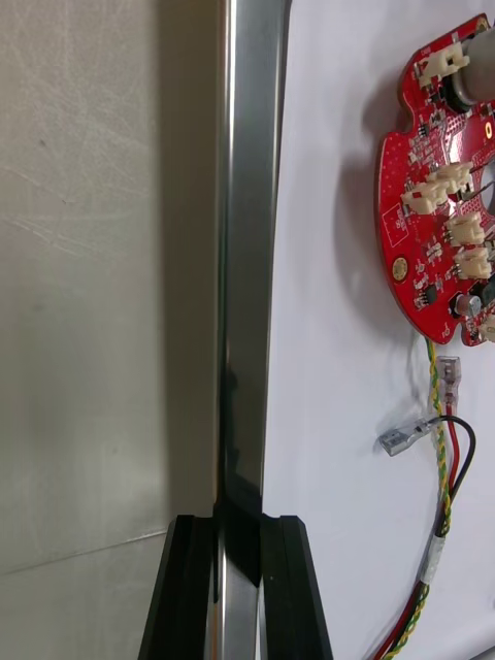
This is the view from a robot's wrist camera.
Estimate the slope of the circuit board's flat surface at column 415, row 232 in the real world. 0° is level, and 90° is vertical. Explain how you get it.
Normal (right, down, forward): (0.43, 0.17, -0.89)
Up: (0.40, 0.26, -0.88)
Result: 5°
